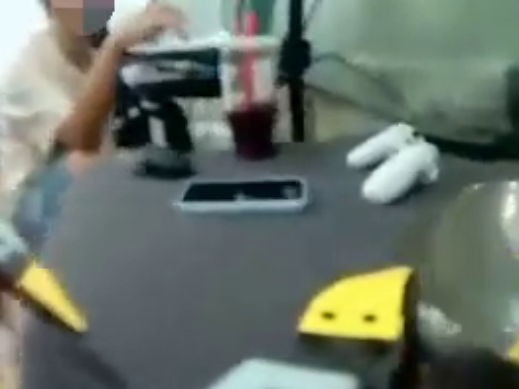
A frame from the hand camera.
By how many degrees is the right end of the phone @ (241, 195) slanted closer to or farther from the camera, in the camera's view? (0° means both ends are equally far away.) closer to the camera by 10 deg
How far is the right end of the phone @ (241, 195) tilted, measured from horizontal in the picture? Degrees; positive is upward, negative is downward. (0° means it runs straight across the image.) 1
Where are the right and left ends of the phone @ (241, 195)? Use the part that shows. (309, 192) and (173, 196)
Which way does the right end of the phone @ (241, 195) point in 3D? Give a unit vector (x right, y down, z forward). (0.99, -0.06, -0.13)
